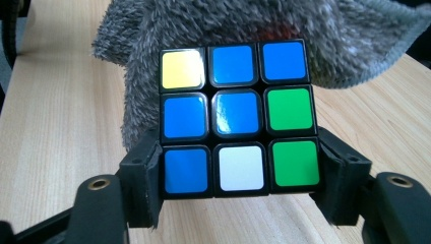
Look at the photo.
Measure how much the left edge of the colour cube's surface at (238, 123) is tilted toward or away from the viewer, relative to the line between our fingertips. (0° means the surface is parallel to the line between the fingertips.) 4° away from the viewer.
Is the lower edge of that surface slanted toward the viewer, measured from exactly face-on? Yes.
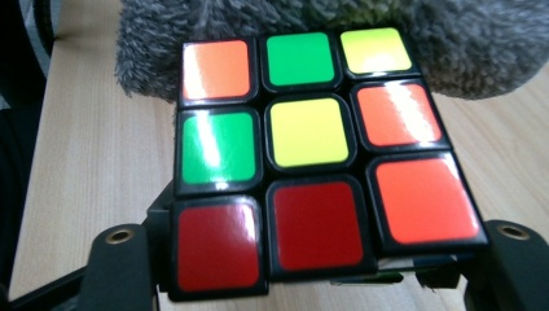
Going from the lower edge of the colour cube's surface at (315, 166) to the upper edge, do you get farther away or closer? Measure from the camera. Farther away.
